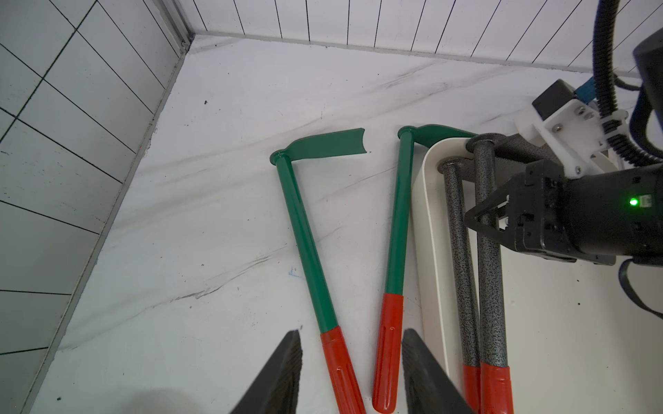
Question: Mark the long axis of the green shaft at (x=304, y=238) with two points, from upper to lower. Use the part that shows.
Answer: (x=280, y=152) and (x=329, y=330)

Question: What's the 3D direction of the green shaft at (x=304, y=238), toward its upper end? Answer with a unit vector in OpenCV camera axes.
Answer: (-0.31, -0.89, 0.34)

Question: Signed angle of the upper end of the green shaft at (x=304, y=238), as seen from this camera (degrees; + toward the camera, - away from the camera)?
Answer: -17

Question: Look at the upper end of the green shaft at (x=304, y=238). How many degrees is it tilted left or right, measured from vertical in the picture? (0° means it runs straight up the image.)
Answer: 15° left

